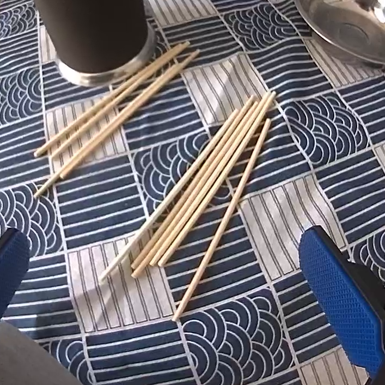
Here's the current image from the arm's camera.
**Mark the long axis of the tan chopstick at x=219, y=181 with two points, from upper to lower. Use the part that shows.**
x=274, y=93 and x=159, y=266

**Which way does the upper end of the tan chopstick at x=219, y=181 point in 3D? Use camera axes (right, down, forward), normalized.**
[0.55, -0.79, 0.28]

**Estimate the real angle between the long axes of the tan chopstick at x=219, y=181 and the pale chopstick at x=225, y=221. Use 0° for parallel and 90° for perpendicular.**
8 degrees.

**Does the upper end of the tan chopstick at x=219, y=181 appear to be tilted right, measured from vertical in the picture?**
Yes.

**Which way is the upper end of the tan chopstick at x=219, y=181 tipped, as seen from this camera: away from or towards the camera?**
Away.

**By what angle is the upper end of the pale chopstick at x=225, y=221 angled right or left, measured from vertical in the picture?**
Right by 25 degrees.

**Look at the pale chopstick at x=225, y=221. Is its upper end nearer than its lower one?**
No.

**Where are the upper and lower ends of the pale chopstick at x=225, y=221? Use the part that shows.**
x=269, y=119 and x=173, y=320

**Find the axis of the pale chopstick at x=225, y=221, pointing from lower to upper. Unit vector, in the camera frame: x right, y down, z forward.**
[0.44, -0.84, 0.32]

